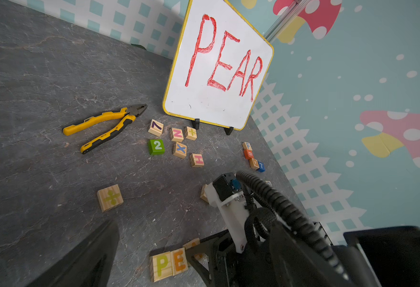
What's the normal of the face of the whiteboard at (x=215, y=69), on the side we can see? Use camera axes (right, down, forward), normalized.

(0.63, 0.40, -0.66)

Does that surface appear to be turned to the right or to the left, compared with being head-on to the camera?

To the right.

